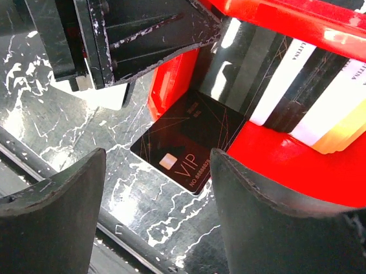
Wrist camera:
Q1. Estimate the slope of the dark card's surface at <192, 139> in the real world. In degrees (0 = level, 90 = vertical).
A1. 59 degrees

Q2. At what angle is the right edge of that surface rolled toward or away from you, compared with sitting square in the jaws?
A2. away by 6 degrees

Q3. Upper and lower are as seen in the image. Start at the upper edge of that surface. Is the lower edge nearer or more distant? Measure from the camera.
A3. nearer

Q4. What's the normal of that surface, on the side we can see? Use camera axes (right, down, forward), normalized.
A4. (0.17, -0.59, -0.79)

